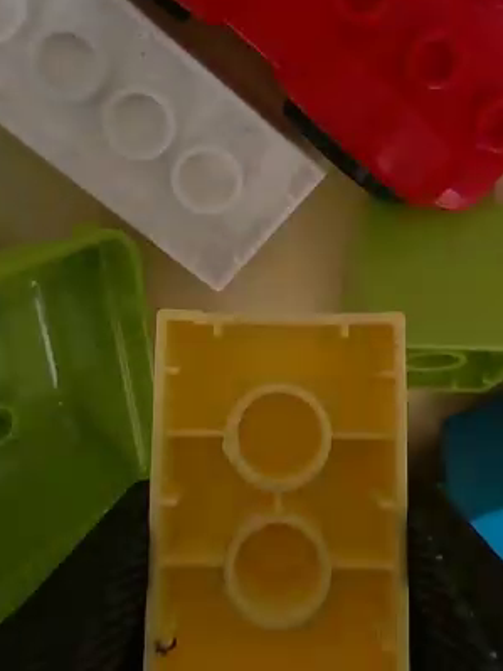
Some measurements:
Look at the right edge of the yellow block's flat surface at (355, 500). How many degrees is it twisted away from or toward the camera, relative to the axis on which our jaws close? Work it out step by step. Normal (right, down, forward): (-0.02, -0.09, -1.00)
Line between the fingertips: (1.00, 0.00, -0.04)
Result: 1 degree away from the camera
